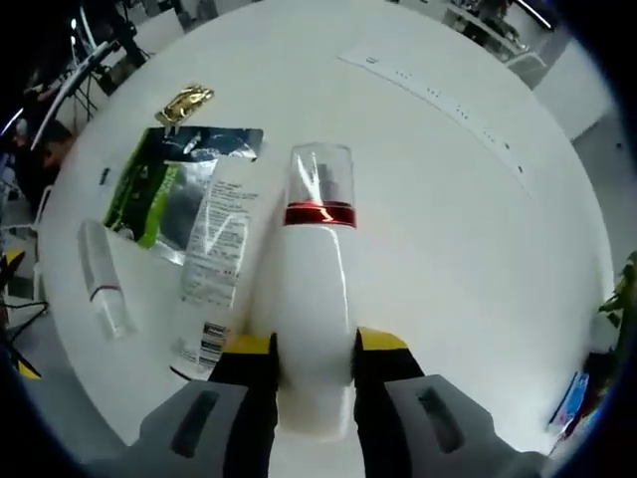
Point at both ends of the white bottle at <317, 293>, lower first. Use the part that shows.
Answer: <316, 439> and <318, 143>
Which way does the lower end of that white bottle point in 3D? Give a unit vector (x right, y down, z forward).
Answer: x=0.00, y=0.97, z=-0.25
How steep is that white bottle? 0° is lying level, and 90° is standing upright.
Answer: 2°
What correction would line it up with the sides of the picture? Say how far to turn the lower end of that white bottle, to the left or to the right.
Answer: 0°
